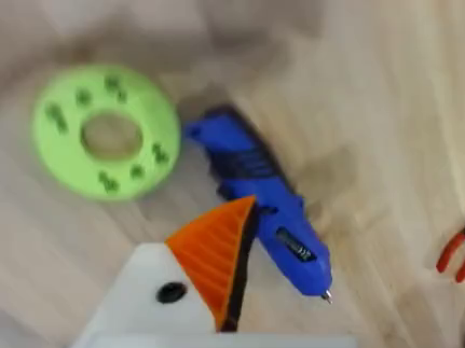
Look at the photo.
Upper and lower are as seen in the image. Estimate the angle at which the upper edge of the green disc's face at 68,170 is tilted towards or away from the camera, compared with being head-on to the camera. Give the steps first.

Normal (right, down, forward): (0.23, 0.31, -0.92)
Result: 18° towards the camera.

